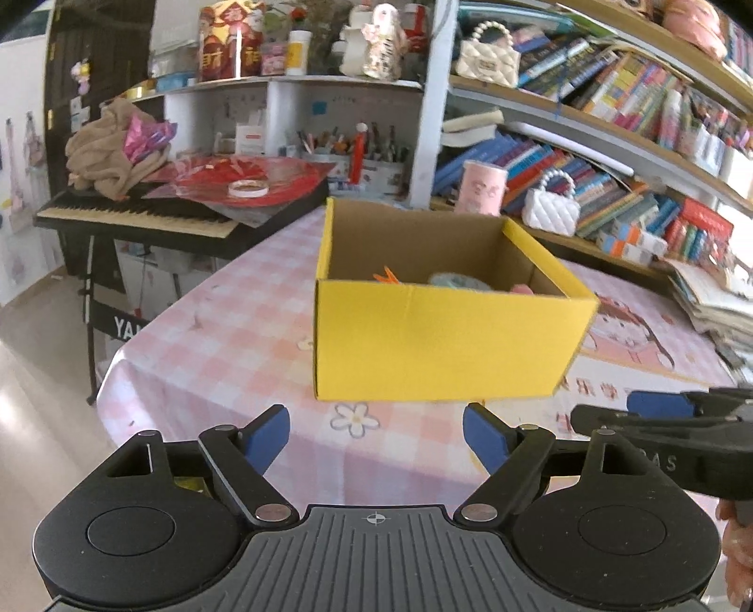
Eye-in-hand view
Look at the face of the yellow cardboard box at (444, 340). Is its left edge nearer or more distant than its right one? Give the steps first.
Normal (right, down, forward): x=0.08, y=0.55, z=-0.83
Result: Nearer.
